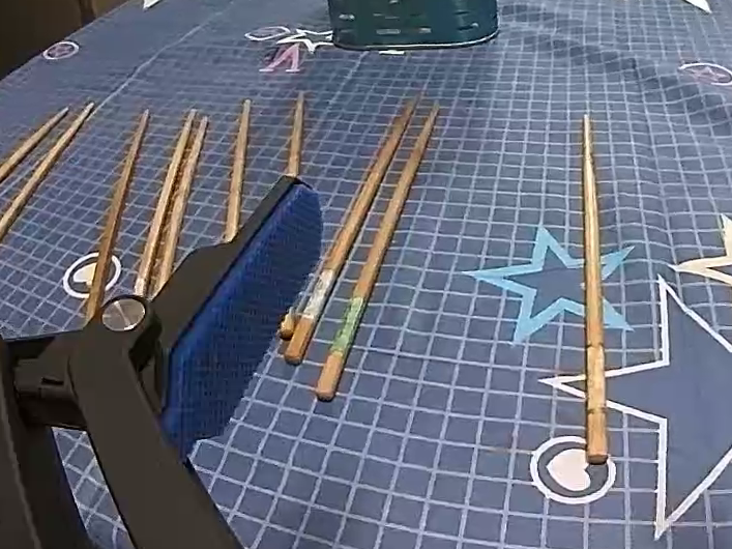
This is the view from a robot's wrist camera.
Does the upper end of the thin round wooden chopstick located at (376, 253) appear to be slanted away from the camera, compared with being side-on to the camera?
Yes.
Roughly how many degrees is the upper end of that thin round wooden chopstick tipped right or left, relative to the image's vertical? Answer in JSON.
{"direction": "right", "degrees": 21}
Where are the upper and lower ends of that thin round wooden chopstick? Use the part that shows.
(436, 106) and (321, 400)
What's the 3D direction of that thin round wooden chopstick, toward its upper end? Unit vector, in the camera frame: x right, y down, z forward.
x=0.29, y=-0.69, z=0.66
